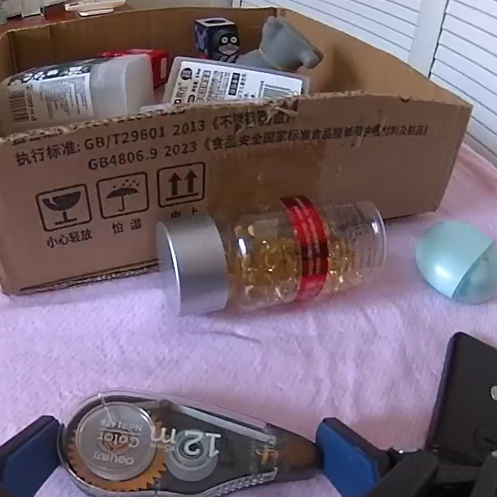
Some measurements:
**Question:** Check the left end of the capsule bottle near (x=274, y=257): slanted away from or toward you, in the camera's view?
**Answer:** toward me

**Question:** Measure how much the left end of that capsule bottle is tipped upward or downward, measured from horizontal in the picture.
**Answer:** downward by 12 degrees

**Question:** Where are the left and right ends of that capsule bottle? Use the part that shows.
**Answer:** (x=162, y=282) and (x=386, y=234)

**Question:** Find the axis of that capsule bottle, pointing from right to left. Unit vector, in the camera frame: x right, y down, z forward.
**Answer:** x=-0.94, y=0.20, z=-0.27

